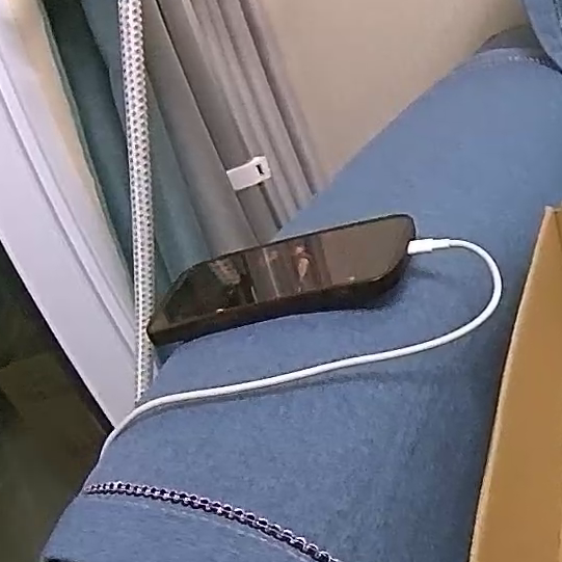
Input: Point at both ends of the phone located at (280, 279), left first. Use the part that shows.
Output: (144, 320) and (418, 246)
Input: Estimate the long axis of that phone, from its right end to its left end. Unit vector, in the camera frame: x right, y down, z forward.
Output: x=-0.91, y=0.21, z=0.36
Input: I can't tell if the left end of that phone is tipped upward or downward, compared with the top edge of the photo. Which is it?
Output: downward
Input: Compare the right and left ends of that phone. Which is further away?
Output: the left end
